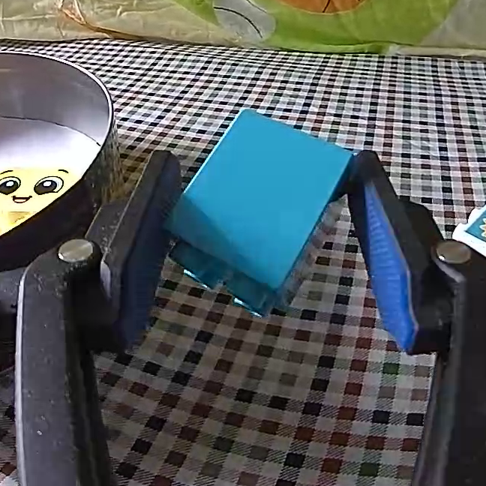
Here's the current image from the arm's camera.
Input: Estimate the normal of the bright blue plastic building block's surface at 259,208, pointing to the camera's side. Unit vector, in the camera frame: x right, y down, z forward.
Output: (-0.11, -0.29, -0.95)
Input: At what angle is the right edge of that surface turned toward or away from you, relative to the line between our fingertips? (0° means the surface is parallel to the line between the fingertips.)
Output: 5 degrees toward me
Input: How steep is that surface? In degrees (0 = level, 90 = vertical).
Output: 28 degrees
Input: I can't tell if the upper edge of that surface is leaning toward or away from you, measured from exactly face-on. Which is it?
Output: Away from me
